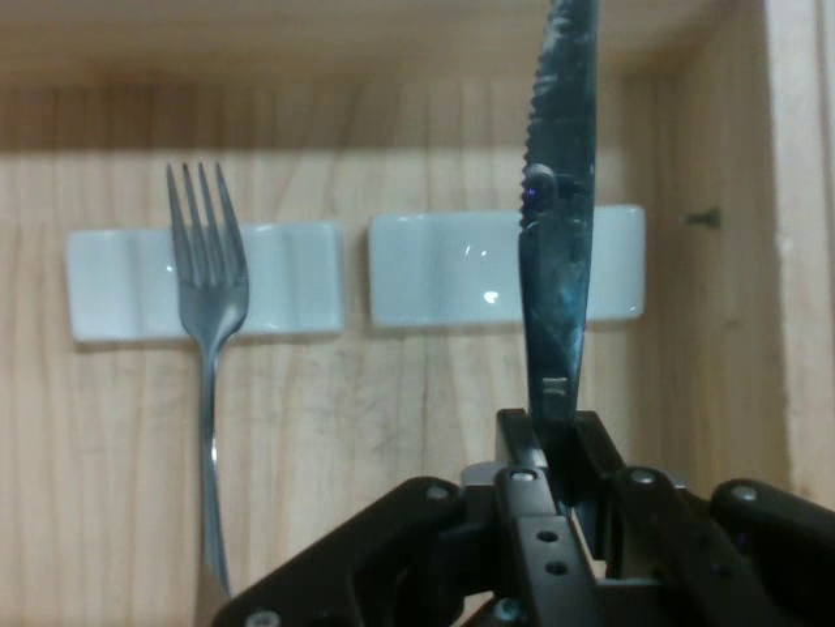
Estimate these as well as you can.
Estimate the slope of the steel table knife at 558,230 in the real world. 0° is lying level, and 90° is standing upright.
9 deg
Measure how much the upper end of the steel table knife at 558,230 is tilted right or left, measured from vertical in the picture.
right by 3 deg
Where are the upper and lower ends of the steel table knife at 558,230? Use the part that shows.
570,0 and 547,444
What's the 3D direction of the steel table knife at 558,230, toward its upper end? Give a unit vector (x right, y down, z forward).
x=0.04, y=-1.00, z=-0.05
